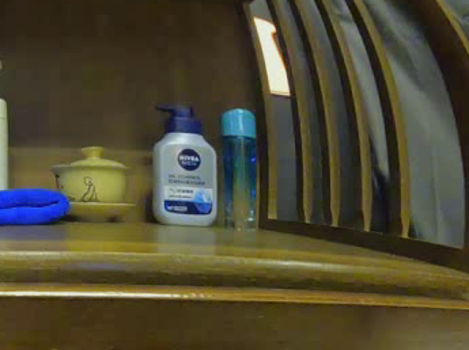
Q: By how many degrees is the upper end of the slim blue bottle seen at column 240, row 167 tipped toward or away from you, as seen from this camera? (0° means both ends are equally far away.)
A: 2° away.
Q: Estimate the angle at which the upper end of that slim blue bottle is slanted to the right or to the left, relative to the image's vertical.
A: 1° left.
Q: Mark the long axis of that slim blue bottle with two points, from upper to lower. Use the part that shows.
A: column 237, row 107 and column 239, row 227
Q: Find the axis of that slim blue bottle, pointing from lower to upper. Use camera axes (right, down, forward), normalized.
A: (0.04, -1.00, 0.02)
